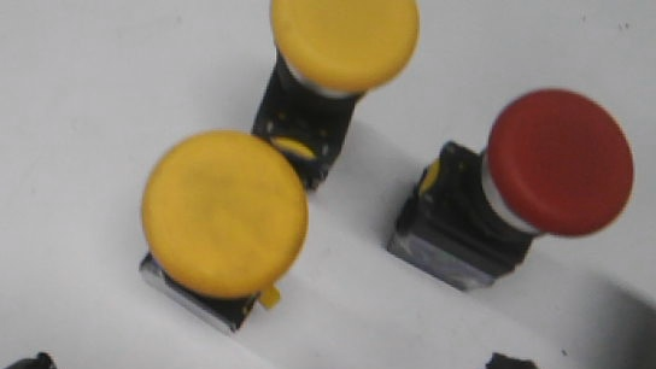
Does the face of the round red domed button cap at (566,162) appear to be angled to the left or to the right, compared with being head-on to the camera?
to the right
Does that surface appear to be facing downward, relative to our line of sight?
nope
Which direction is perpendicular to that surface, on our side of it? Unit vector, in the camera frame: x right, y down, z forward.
[0.23, -0.36, -0.91]
